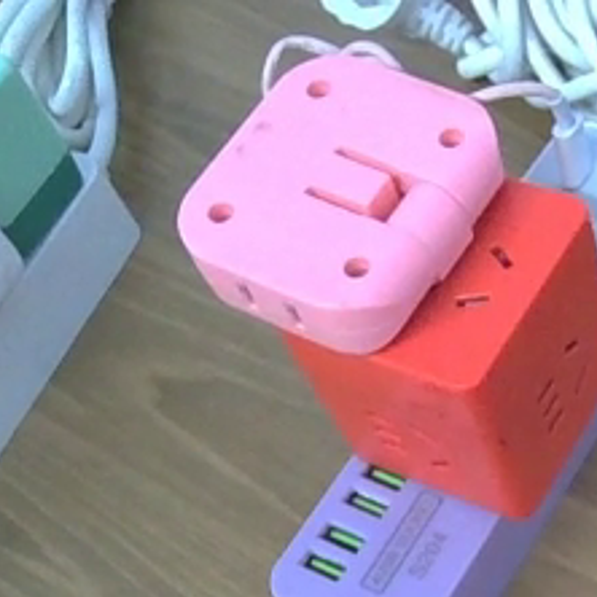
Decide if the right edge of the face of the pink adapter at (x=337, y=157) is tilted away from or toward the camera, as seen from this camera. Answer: Toward the camera
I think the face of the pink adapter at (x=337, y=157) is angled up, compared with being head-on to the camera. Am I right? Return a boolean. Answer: True
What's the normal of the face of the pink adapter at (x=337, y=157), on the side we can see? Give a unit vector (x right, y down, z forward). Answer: [-0.27, -0.60, -0.75]
